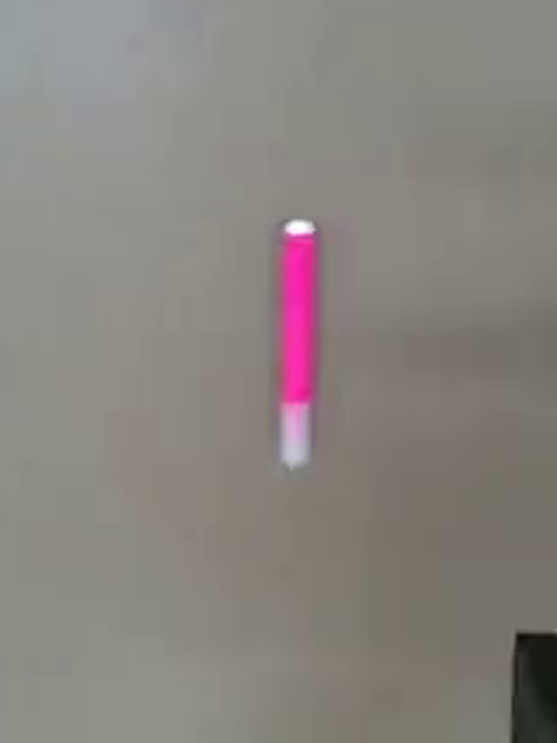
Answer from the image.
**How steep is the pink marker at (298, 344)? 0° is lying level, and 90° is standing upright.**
0°

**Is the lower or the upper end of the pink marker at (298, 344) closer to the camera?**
the upper end

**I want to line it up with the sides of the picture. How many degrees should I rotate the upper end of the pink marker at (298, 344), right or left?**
turn it left by 1°

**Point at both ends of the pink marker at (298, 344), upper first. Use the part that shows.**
(301, 220) and (296, 468)

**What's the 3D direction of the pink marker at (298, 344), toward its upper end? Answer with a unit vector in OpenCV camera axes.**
x=0.01, y=-0.95, z=-0.31

